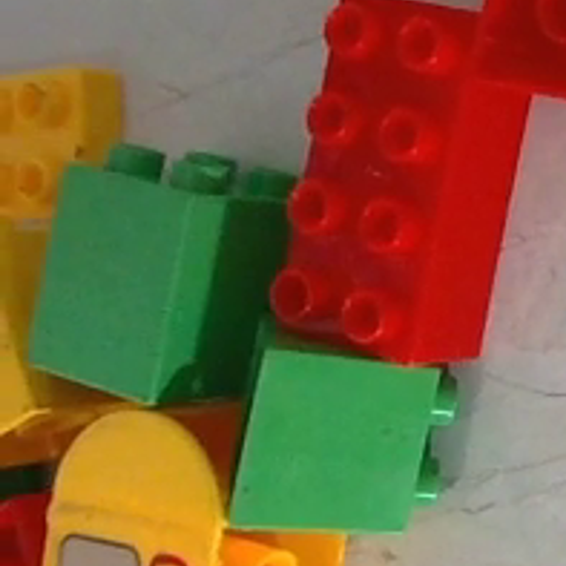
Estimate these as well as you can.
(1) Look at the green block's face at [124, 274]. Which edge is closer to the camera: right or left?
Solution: the right edge
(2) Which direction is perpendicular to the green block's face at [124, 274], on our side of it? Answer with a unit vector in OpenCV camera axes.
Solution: [-0.71, 0.00, -0.71]
